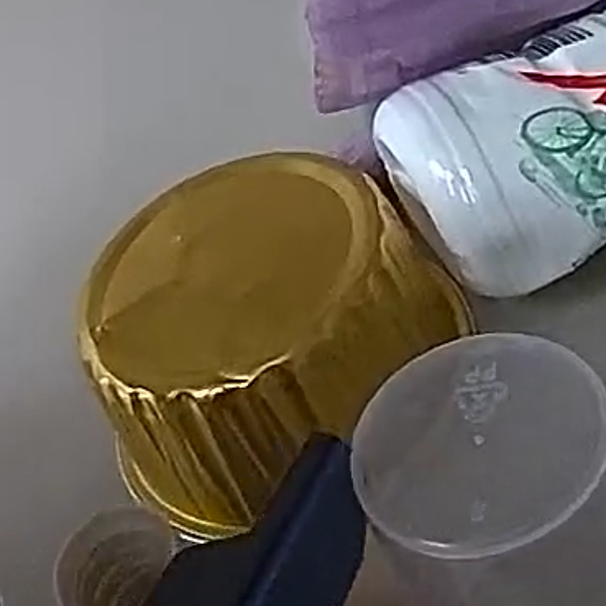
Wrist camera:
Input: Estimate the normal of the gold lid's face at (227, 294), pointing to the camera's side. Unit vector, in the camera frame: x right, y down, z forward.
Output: (-0.35, -0.66, -0.66)
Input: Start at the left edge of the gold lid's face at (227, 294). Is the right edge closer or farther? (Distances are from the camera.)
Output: Closer.
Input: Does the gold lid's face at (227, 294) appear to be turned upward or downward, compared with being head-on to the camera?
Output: Up.
